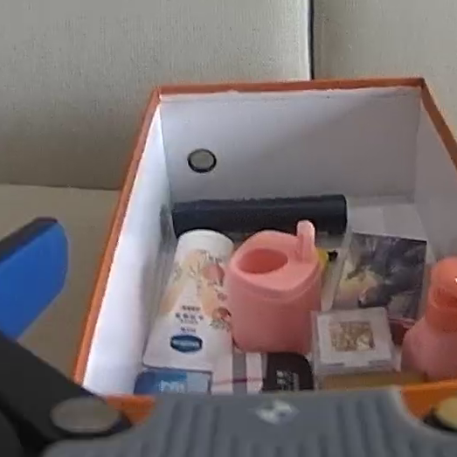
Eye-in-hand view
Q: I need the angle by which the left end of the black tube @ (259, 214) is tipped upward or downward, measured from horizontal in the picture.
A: Down by 2 degrees.
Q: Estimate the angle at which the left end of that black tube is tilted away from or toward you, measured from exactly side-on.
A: Away by 8 degrees.
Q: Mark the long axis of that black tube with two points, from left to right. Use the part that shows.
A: (171, 216) and (346, 210)
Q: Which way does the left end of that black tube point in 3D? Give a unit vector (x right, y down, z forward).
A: (-0.98, 0.03, 0.18)
